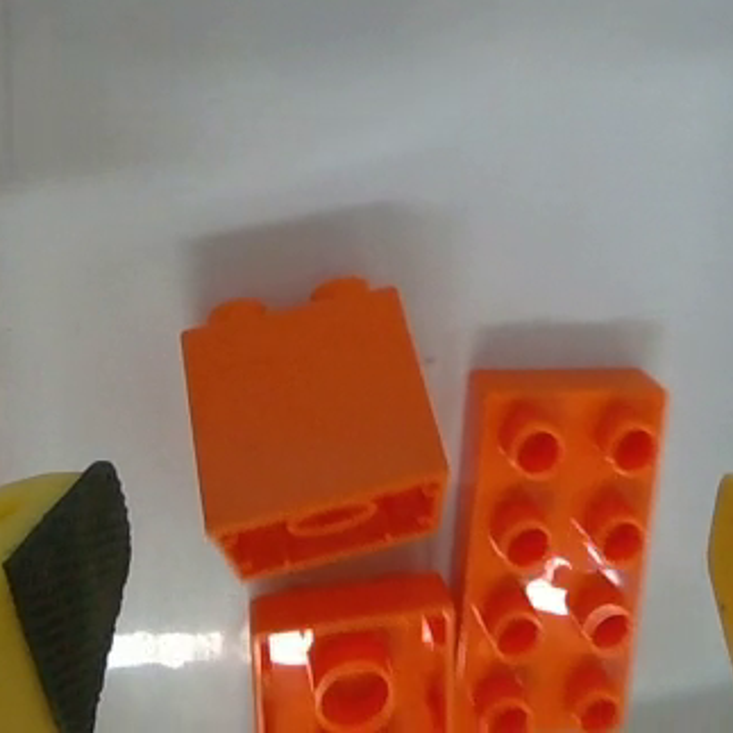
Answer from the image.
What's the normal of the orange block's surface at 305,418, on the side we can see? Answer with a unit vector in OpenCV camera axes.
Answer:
(0.01, -0.40, -0.92)
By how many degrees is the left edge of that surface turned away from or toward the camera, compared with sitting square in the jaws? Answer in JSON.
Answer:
{"direction": "toward", "degrees": 3}
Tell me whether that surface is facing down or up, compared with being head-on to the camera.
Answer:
up
